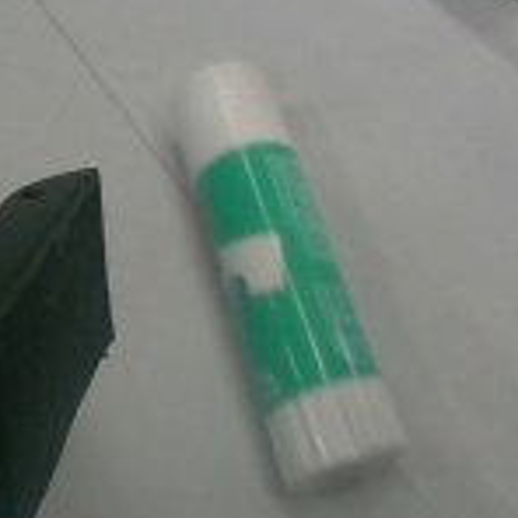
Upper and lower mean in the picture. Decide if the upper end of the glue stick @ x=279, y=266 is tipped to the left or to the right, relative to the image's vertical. Left.
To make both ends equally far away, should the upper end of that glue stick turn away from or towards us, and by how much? Turn it towards us by 25 deg.
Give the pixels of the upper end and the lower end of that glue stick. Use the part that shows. x=212, y=66 and x=351, y=477
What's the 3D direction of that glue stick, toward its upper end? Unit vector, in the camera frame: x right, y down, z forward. x=-0.29, y=-0.87, z=0.40
